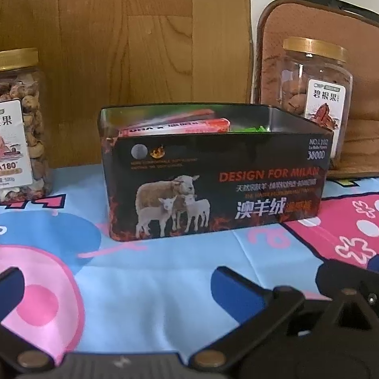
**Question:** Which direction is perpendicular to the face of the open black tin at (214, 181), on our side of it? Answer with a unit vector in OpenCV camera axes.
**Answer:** [0.28, 0.43, -0.86]

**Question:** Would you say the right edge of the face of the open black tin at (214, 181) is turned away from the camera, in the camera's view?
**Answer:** yes

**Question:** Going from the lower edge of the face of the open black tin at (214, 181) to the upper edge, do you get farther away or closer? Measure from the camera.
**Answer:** closer

